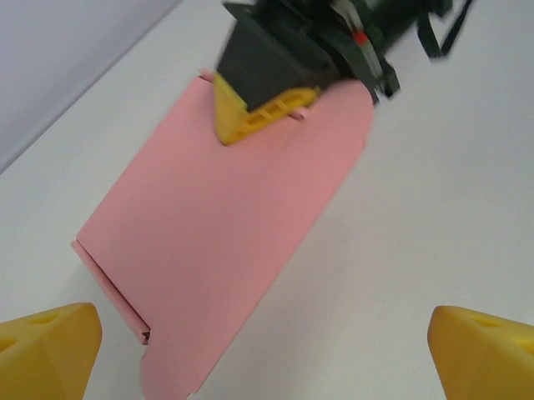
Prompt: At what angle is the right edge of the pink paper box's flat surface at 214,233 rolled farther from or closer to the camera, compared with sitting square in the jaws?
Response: 23 degrees closer

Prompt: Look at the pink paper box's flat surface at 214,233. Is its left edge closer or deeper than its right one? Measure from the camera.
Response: Deeper

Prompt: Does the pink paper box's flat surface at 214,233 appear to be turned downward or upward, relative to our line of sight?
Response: Up

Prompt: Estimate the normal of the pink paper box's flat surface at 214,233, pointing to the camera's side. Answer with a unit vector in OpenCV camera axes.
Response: x=-0.40, y=-0.32, z=-0.86

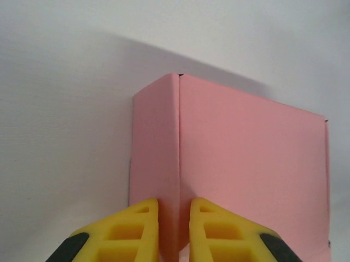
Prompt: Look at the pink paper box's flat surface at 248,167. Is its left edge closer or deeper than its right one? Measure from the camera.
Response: Closer

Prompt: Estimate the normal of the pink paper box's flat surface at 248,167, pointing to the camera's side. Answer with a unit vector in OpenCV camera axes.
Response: x=0.57, y=-0.08, z=-0.82

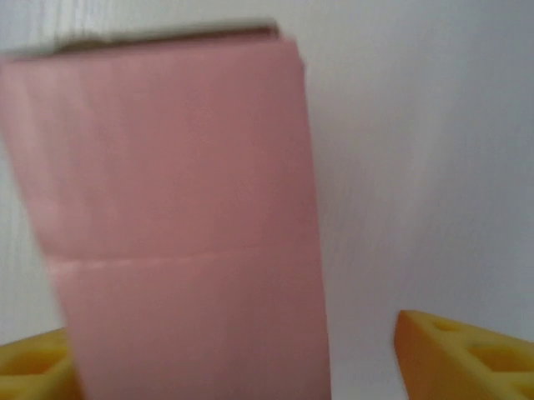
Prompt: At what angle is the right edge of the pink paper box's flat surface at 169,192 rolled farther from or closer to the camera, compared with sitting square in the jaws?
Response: 5 degrees farther

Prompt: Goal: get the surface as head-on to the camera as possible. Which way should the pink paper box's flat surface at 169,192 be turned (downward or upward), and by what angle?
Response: Turn it 13 degrees up

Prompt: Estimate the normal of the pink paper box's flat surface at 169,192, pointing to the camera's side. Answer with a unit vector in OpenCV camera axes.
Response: x=0.07, y=0.24, z=-0.97

